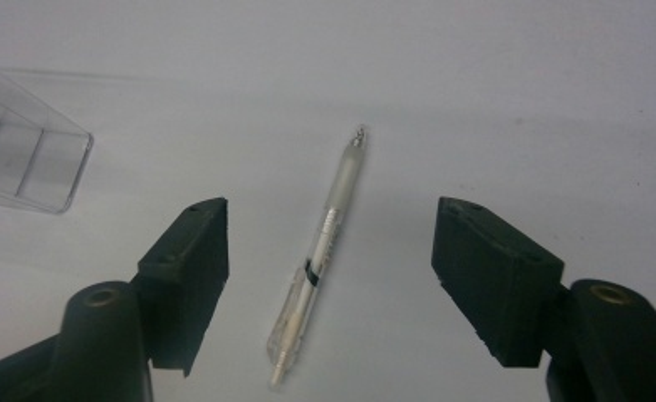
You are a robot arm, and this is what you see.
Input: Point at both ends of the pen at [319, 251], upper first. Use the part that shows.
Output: [366, 127] and [269, 384]
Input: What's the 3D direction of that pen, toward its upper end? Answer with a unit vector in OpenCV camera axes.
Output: x=0.35, y=-0.91, z=0.21
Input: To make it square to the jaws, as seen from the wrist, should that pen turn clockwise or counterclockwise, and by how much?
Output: Turn it 24° CCW
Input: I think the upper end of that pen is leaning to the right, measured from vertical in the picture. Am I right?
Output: Yes
